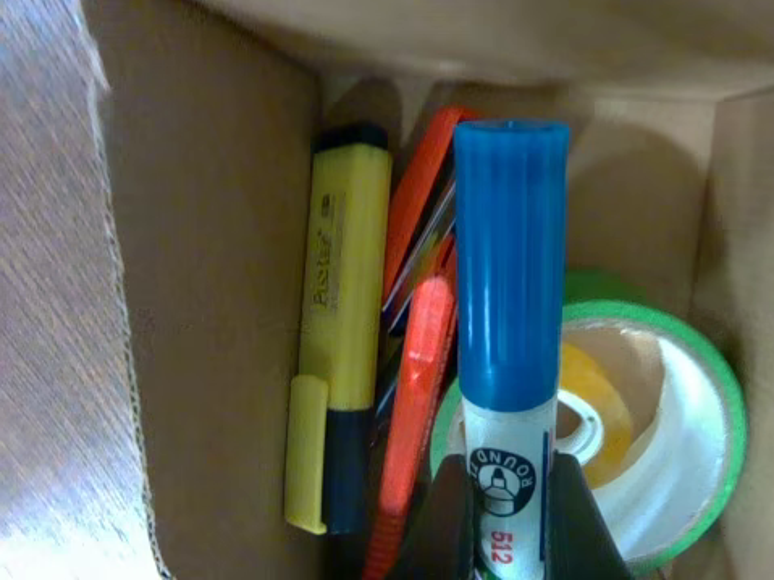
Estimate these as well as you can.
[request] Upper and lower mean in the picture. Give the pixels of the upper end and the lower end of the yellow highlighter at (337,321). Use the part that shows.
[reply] (354,121) and (320,534)
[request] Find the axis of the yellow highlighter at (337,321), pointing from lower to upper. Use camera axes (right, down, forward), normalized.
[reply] [0.08, -1.00, -0.02]
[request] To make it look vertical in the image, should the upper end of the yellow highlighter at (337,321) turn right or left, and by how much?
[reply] Turn it 5 degrees left
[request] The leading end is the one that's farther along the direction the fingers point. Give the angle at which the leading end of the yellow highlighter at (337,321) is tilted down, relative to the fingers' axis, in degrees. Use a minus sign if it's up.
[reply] -65
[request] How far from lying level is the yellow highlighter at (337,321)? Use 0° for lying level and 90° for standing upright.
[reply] 13 degrees
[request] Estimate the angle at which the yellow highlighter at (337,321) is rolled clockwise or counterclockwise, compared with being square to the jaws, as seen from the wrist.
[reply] 5 degrees clockwise
